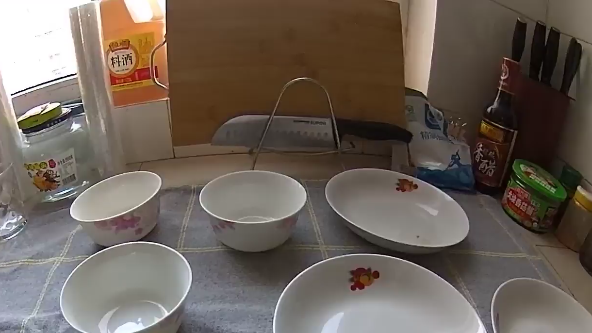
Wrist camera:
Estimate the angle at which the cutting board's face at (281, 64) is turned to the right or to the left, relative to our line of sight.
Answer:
11 degrees right.
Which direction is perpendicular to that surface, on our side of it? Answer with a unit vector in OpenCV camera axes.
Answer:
x=0.22, y=0.09, z=-0.97
